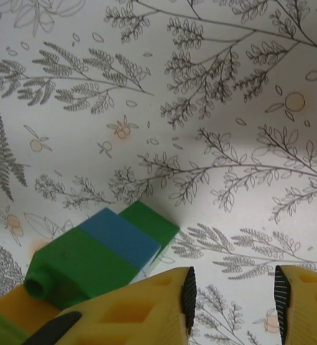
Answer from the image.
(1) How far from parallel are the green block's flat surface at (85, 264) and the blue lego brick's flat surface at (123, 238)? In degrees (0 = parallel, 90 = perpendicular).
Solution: 3 degrees
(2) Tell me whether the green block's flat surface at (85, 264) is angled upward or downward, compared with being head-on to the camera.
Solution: up
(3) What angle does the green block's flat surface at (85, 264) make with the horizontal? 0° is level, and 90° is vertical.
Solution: 77 degrees
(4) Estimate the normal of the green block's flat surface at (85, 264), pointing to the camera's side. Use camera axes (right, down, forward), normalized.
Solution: (0.20, -0.74, -0.64)
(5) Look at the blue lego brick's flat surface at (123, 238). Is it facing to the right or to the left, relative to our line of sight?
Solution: right
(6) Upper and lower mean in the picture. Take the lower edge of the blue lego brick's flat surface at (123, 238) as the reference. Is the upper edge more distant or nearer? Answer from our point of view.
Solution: more distant
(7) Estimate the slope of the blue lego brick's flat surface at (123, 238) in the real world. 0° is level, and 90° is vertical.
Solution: 79 degrees
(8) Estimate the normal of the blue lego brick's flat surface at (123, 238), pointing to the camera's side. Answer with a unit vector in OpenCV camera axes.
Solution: (0.25, -0.74, -0.62)
